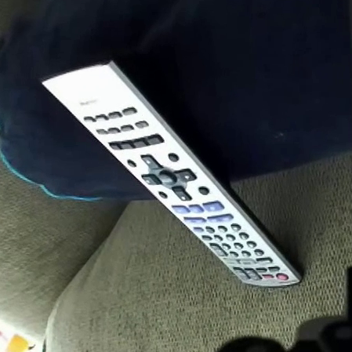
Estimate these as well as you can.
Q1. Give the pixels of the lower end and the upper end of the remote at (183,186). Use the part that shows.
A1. (285,294) and (67,62)

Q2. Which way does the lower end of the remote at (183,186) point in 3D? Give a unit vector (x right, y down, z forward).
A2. (0.59, 0.66, 0.47)

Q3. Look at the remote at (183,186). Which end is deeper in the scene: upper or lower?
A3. the lower end

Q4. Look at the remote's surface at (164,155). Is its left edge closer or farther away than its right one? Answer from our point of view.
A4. farther away

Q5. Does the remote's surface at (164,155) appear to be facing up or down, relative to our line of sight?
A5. down

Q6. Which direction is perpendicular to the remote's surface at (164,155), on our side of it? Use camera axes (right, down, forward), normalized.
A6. (-0.38, 0.74, -0.56)

